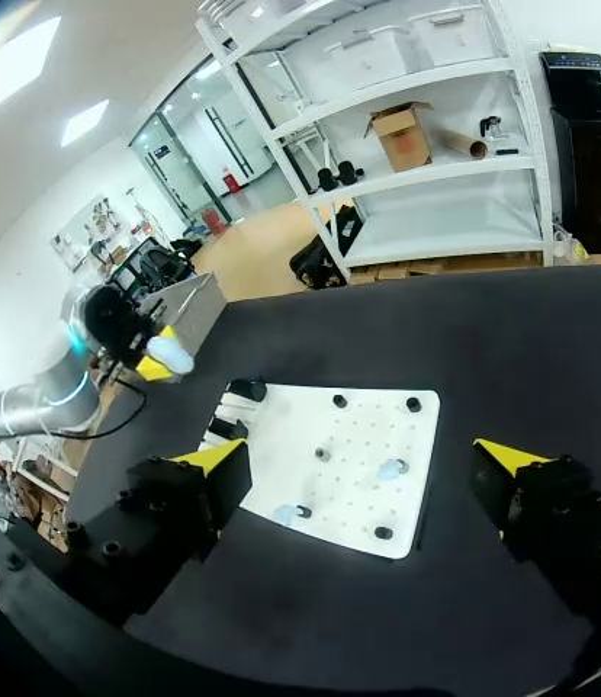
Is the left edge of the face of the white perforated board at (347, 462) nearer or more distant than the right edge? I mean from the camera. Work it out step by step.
Normal (right, down, forward): x=-0.51, y=-0.60, z=-0.61
Result: more distant
